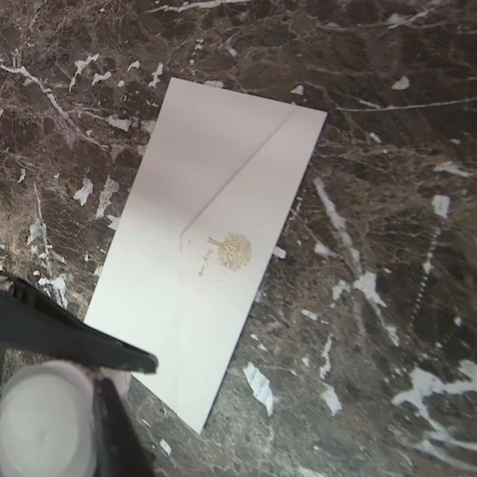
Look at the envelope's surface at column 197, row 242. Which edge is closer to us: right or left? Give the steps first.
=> Normal (right, down, forward): x=-0.19, y=0.00, z=-0.98
Result: the right edge
